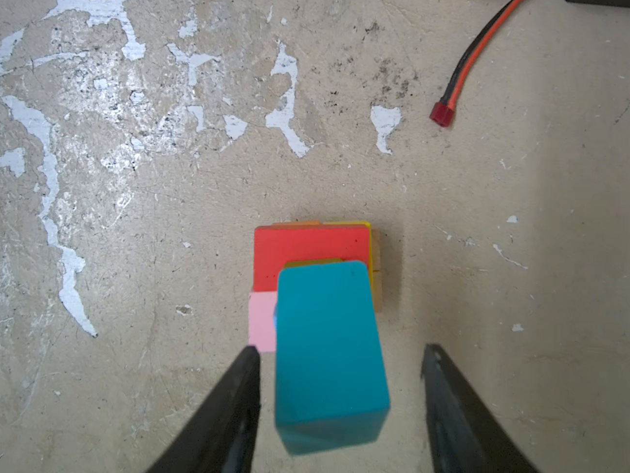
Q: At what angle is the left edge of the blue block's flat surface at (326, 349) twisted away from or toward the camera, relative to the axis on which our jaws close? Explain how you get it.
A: Normal (right, down, forward): (-0.05, -0.59, -0.80)
Line between the fingertips: (1.00, 0.00, -0.07)
Result: 0 degrees
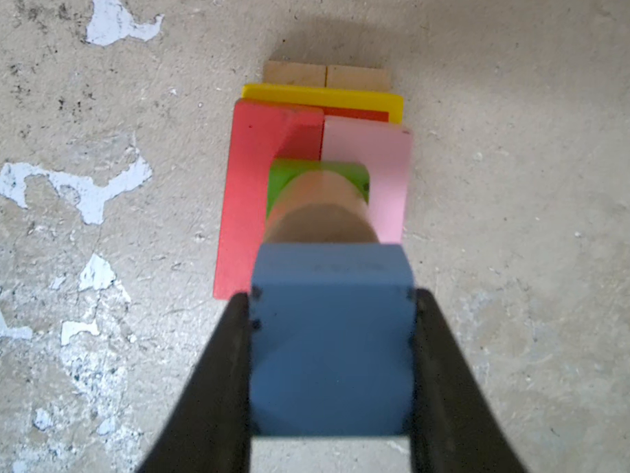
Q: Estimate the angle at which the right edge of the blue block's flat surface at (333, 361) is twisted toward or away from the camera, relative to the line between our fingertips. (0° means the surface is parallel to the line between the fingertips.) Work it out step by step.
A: Normal (right, down, forward): (-0.01, 0.25, -0.97)
Line between the fingertips: (1.00, 0.00, -0.01)
Result: 0 degrees
